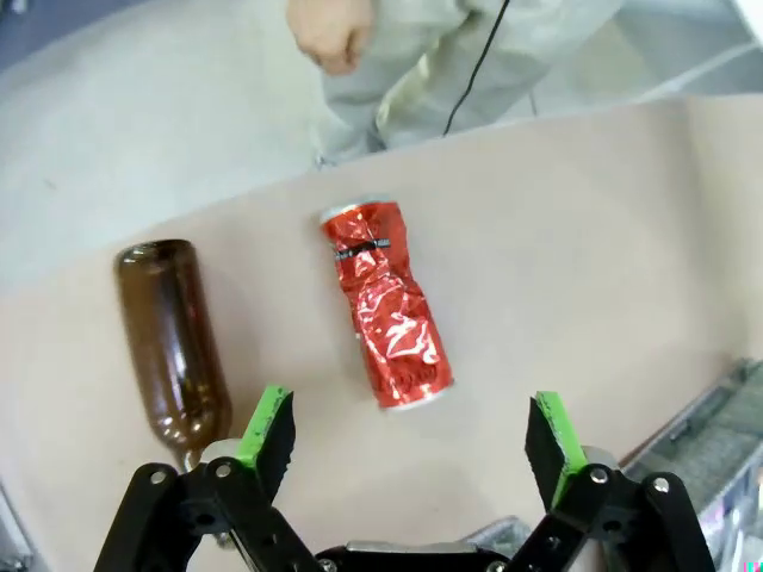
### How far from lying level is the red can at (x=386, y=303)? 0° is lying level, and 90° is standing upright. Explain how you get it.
Ends: lower (x=417, y=403); upper (x=356, y=202)
Axis, upper to lower (right, down, forward): [0.29, 0.96, -0.01]
Up: [0.19, -0.06, -0.98]
Result: 1°

